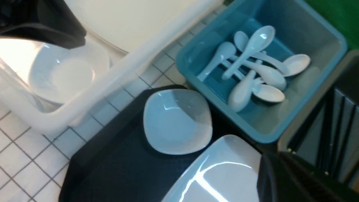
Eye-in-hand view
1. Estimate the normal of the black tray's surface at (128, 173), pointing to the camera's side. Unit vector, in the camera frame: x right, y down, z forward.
(0.14, -0.35, -0.93)
